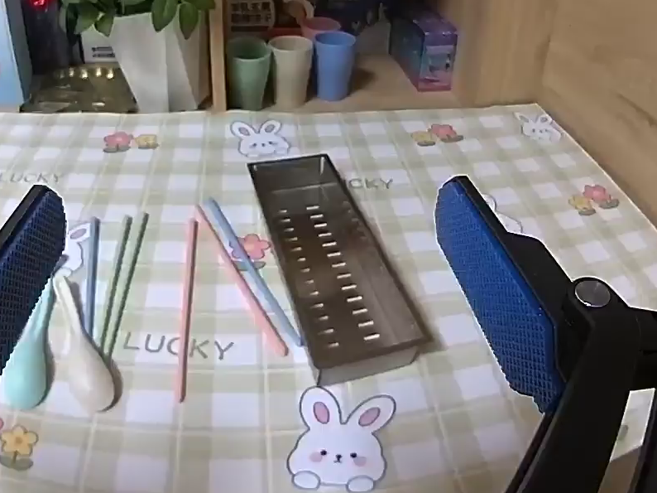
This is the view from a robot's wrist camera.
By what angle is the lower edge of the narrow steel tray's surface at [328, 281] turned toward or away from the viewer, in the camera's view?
toward by 43°
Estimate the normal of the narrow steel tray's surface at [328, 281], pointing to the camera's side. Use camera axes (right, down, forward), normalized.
[0.07, -0.73, -0.68]
